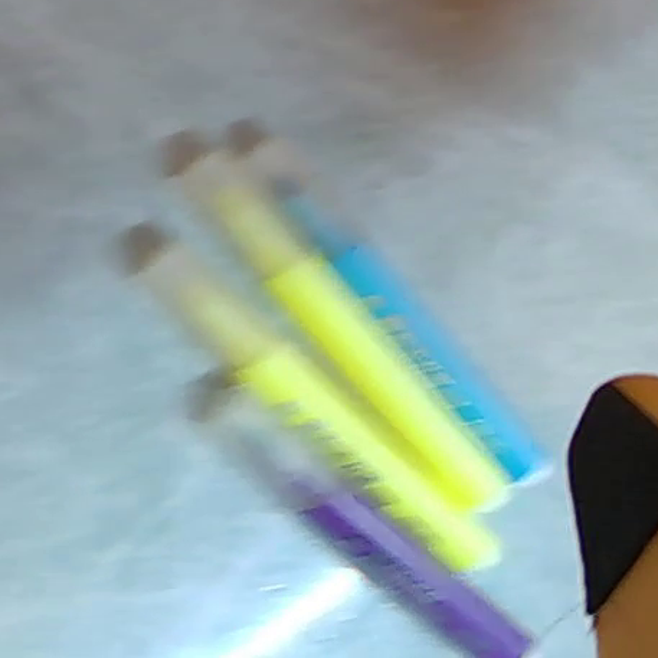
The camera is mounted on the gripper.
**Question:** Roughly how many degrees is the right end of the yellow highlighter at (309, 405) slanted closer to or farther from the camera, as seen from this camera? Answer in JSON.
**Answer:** {"direction": "farther", "degrees": 17}

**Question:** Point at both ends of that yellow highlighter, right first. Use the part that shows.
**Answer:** (489, 566) and (130, 230)

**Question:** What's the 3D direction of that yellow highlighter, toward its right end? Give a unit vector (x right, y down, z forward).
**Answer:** (0.69, 0.69, 0.24)

